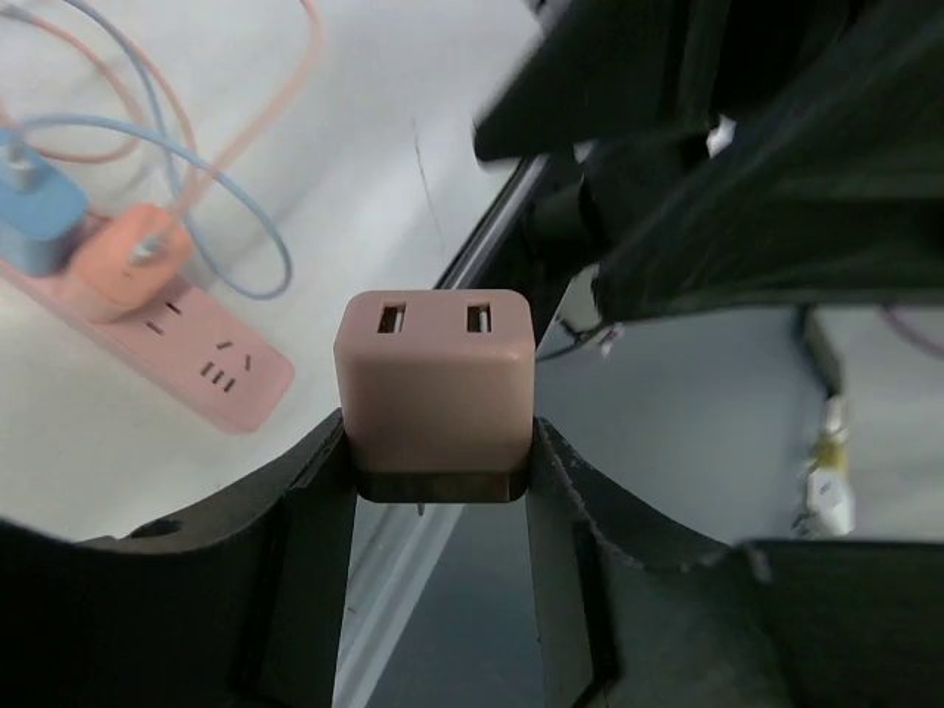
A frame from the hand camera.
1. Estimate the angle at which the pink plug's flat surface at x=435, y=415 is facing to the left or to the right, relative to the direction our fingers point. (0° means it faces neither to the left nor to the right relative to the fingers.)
Right by 2°.
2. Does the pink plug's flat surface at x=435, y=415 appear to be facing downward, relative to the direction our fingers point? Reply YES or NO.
NO
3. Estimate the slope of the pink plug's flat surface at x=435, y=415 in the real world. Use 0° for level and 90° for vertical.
55°.
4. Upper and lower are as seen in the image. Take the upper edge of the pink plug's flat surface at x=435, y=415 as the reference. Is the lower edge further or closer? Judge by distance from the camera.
Further.
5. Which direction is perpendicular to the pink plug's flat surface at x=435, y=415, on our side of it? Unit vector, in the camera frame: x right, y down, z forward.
x=0.03, y=0.52, z=-0.86
